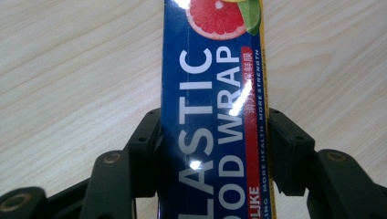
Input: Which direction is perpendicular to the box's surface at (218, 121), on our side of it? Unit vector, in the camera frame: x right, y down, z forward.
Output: [-0.05, -0.19, -0.98]
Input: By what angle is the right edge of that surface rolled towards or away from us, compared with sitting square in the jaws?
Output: towards by 3 degrees
